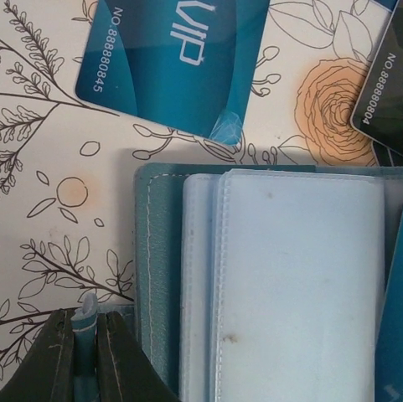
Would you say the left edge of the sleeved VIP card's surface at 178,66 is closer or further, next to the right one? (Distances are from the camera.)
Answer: Closer
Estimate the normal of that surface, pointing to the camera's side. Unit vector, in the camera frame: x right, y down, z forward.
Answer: x=0.45, y=-0.04, z=-0.89
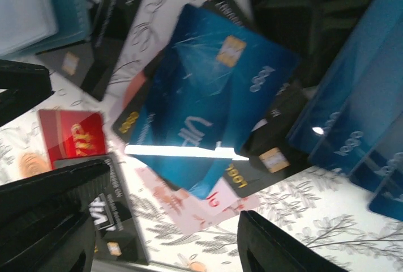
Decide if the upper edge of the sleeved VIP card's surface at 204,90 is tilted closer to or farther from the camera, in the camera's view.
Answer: Closer to the camera
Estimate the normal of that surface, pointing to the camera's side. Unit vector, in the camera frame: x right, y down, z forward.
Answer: x=-0.22, y=0.33, z=-0.92
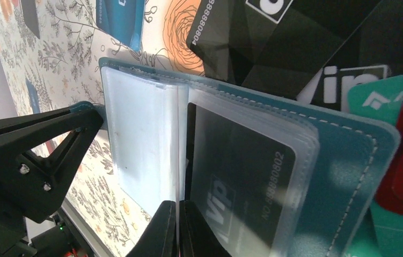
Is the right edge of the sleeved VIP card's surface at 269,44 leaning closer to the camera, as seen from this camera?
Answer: Yep
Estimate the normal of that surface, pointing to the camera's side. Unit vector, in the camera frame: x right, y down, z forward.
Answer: x=-0.66, y=0.27, z=-0.70
